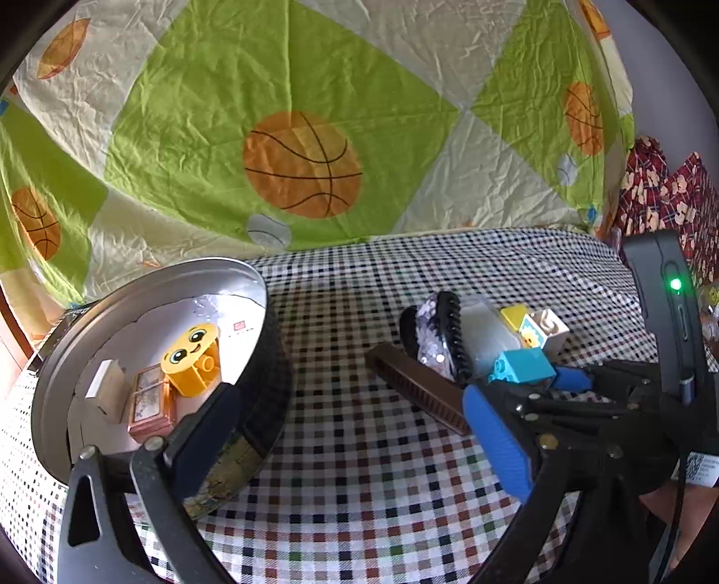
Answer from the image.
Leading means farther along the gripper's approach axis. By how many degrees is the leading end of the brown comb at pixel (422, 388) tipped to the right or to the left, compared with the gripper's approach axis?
38 degrees to the left

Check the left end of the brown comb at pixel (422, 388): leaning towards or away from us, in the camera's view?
away from us

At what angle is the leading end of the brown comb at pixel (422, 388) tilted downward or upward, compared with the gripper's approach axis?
17 degrees upward

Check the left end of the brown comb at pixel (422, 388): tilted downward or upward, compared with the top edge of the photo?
upward

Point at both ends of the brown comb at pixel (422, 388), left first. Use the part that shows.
(371, 347) and (473, 428)

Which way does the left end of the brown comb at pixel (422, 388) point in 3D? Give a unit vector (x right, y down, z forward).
[-0.62, -0.40, 0.67]

